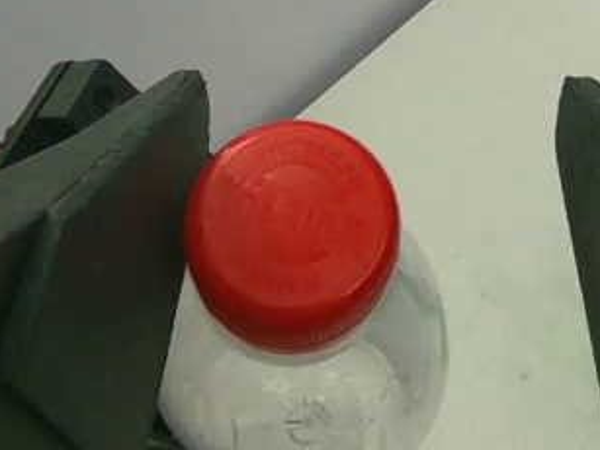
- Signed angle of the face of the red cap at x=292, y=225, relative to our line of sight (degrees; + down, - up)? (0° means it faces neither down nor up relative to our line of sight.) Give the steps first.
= Normal (right, down, forward): [-0.01, -0.30, -0.95]
Result: -17
